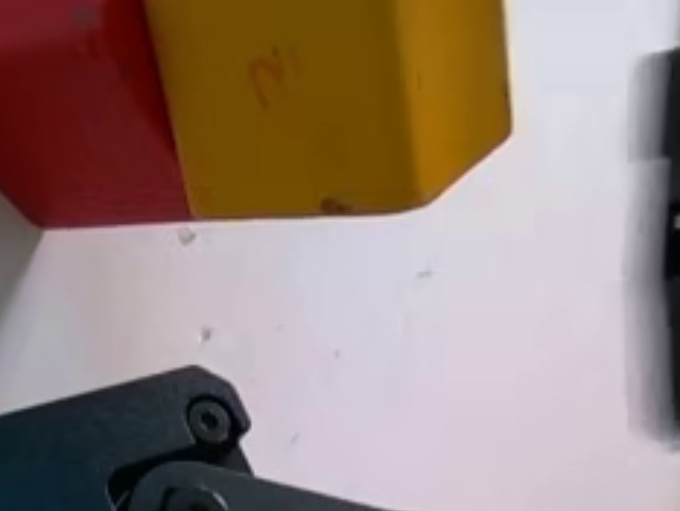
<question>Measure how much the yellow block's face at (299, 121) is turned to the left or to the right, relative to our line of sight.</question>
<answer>26° to the left</answer>
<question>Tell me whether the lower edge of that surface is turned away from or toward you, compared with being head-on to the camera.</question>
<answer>away from me</answer>
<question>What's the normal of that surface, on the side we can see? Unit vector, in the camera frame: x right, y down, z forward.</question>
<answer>[-0.40, 0.39, -0.83]</answer>
